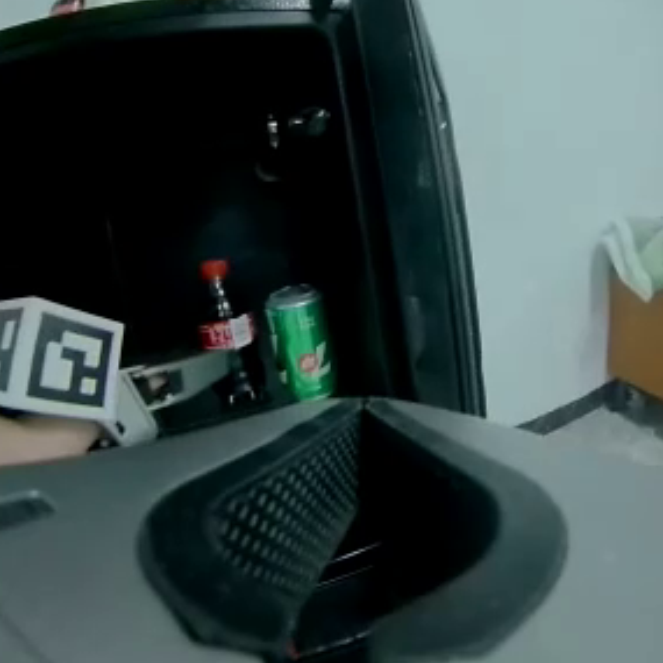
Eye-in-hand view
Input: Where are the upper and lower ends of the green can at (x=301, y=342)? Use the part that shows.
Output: (x=290, y=286) and (x=313, y=400)
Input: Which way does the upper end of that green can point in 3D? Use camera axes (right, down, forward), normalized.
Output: [-0.17, -0.95, -0.27]
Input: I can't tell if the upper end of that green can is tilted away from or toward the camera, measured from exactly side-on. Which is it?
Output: toward
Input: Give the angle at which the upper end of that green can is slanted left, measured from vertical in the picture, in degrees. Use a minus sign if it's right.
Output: 11
